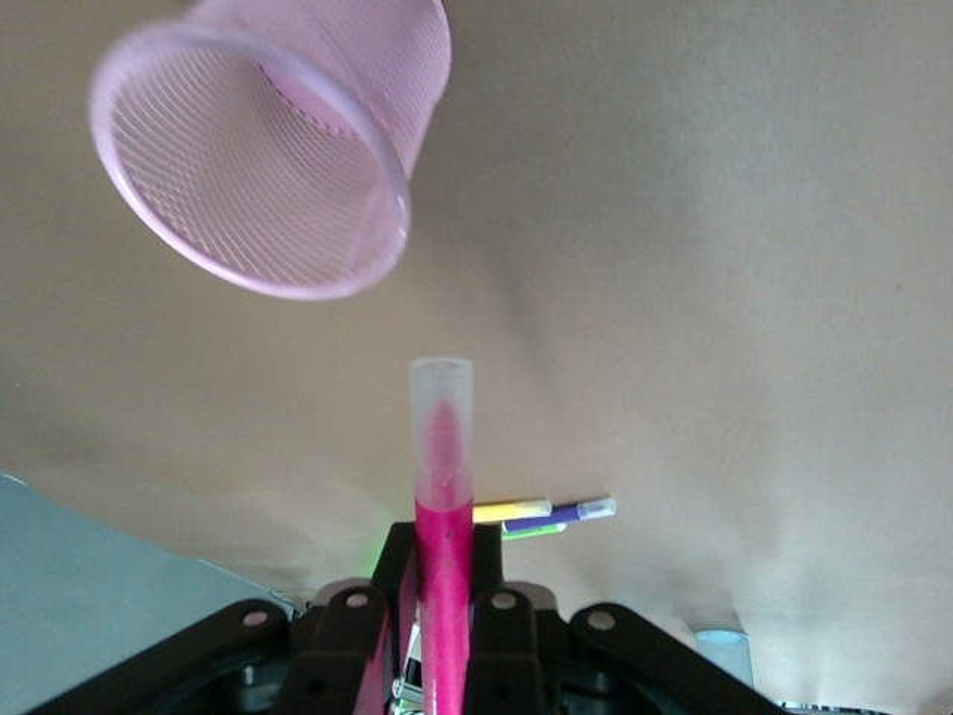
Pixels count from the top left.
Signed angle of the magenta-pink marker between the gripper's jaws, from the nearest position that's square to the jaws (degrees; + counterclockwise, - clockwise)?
-2
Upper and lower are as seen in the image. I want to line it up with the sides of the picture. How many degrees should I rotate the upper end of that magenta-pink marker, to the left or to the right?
0°
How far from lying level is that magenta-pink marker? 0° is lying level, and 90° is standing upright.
42°
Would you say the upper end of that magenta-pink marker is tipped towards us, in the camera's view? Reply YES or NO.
YES
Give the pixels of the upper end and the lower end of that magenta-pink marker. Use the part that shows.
x=444, y=358 and x=445, y=714
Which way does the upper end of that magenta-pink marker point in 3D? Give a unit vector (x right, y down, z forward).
[0.01, -0.98, -0.20]
